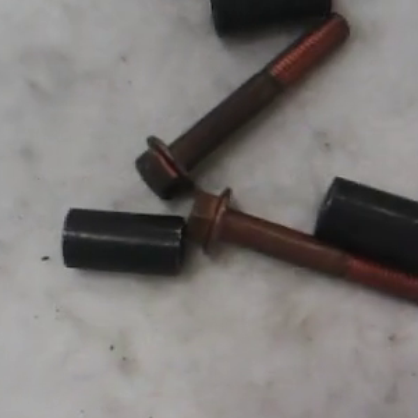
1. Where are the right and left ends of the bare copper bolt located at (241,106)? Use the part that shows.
(345,20) and (147,184)
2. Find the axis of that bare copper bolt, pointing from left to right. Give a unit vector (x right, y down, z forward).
(0.76, -0.62, 0.20)
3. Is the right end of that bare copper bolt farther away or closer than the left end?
Farther away
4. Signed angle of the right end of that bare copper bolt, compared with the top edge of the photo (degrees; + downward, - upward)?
-40
